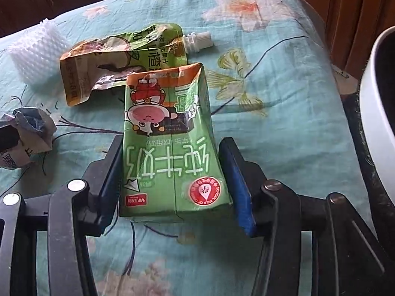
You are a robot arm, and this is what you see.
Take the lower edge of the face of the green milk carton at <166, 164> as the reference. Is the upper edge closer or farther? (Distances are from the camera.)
Farther
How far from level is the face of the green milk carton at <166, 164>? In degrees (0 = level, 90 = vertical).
6 degrees
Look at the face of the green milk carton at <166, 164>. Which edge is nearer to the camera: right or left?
Right
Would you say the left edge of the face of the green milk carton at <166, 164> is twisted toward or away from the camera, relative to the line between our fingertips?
Away
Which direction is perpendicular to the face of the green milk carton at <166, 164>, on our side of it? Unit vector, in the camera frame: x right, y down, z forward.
x=-0.10, y=-0.47, z=-0.87
